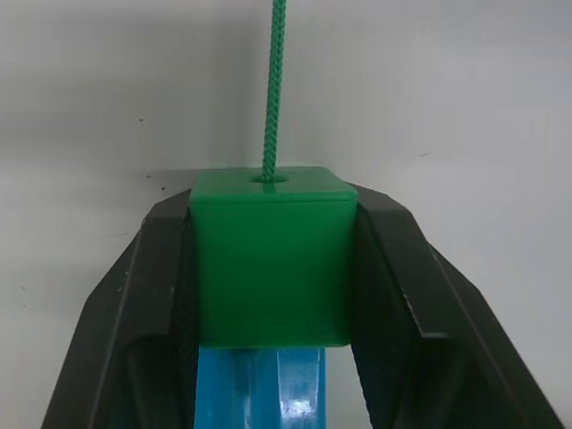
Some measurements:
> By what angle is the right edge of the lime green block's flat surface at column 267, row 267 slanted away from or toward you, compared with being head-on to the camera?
1 degree away from me
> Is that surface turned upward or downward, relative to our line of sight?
Downward
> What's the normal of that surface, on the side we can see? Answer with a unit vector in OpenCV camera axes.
(0.06, 0.36, -0.93)
